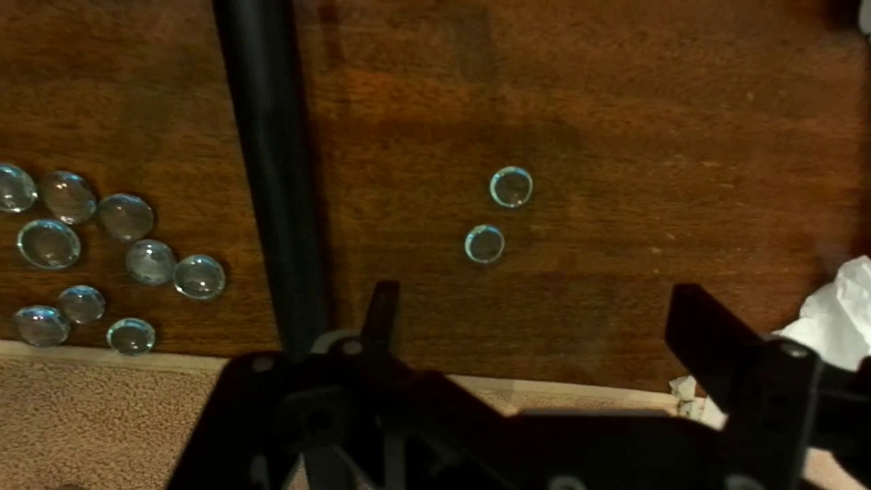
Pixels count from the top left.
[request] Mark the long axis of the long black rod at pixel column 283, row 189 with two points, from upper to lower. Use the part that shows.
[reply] column 254, row 0 and column 309, row 358
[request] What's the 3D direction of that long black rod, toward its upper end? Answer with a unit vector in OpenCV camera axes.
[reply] x=-0.02, y=-0.91, z=-0.40
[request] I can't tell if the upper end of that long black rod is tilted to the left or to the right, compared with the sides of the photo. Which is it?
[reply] left
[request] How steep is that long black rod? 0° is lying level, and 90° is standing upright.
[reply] 1°
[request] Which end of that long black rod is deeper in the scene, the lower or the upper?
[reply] lower
